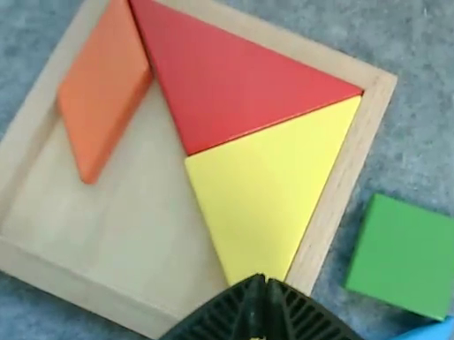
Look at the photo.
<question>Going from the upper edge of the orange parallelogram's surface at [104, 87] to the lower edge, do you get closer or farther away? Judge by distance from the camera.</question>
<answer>Closer.</answer>
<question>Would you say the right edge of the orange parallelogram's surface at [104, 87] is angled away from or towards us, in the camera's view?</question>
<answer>Towards.</answer>
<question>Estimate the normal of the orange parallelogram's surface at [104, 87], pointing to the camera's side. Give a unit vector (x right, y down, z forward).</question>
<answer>(-0.14, -0.26, -0.95)</answer>
